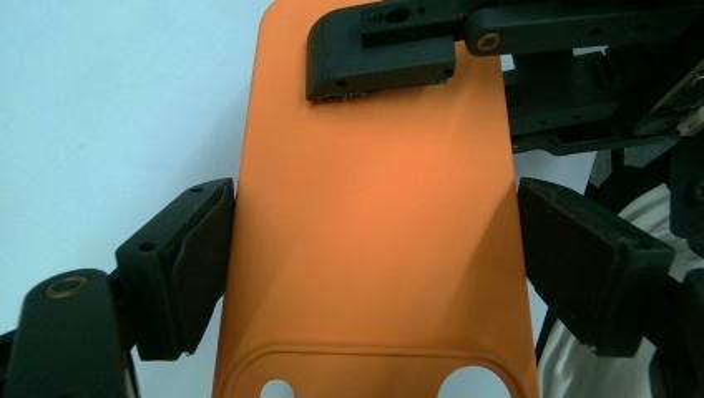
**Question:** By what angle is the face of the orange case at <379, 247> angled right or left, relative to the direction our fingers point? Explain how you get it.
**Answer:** Normal (right, down, forward): (0.04, -0.20, -0.98)
Fingers: (0.00, -0.30, 0.95)
Result: Right by 3°.

